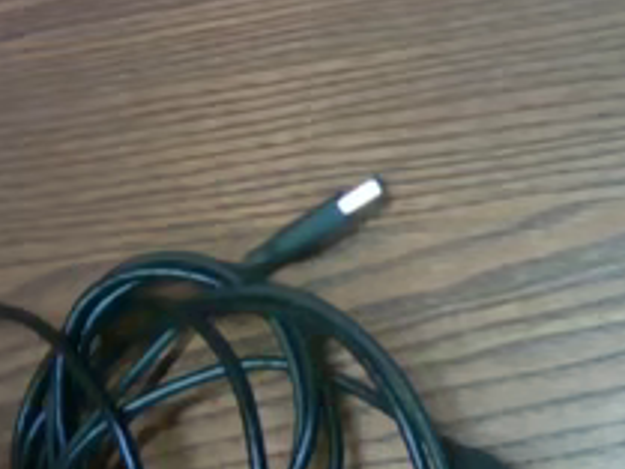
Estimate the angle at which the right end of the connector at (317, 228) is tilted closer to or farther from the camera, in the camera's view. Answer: 13° closer
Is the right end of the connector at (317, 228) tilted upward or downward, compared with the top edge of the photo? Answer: up
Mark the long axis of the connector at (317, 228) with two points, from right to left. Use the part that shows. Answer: (386, 187) and (247, 270)
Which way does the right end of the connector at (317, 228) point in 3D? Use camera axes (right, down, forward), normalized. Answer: [0.83, -0.51, -0.23]
